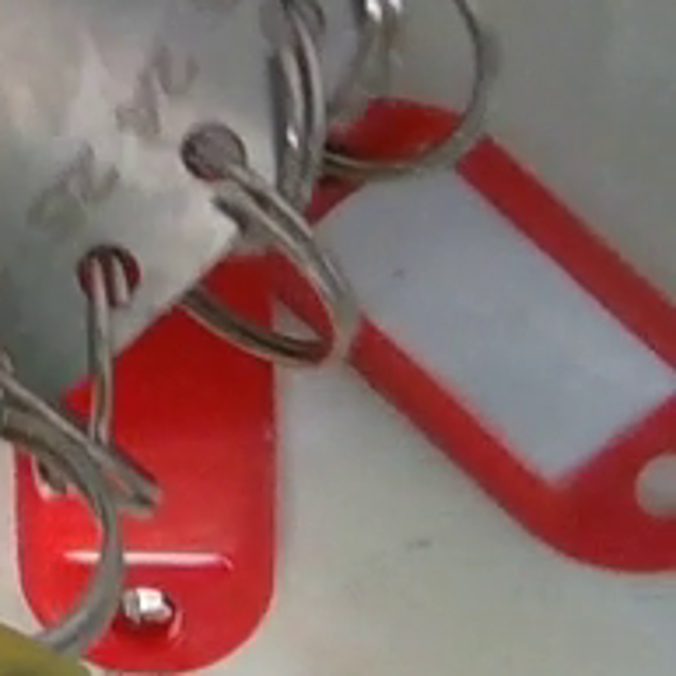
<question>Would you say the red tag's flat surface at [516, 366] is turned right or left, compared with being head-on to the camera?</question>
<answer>Right.</answer>
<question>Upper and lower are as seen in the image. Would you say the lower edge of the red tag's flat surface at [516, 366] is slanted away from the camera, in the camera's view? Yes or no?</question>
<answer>Yes.</answer>
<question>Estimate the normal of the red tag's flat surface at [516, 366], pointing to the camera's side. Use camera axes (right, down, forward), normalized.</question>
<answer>x=0.22, y=0.27, z=-0.94</answer>
